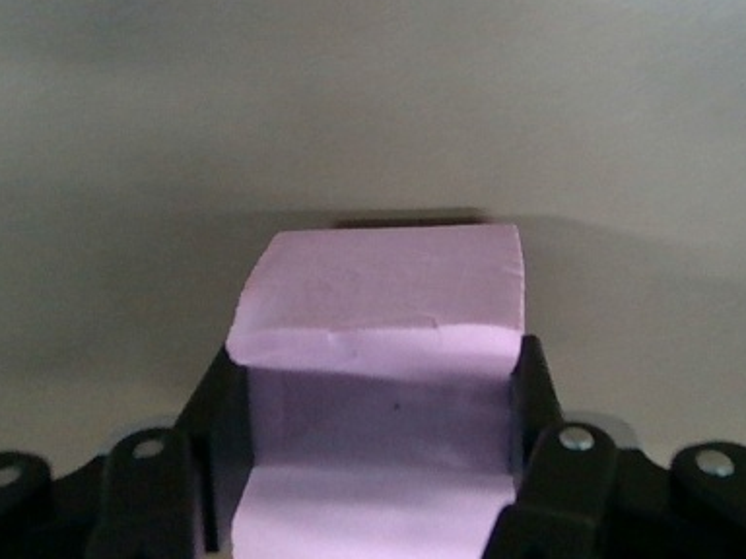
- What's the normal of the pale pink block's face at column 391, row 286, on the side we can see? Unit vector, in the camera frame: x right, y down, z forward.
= [-0.08, -0.92, -0.39]
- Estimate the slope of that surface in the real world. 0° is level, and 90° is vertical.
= 90°.
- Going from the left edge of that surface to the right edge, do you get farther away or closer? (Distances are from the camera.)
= Closer.
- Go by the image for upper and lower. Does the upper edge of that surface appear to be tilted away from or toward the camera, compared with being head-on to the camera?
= Away.
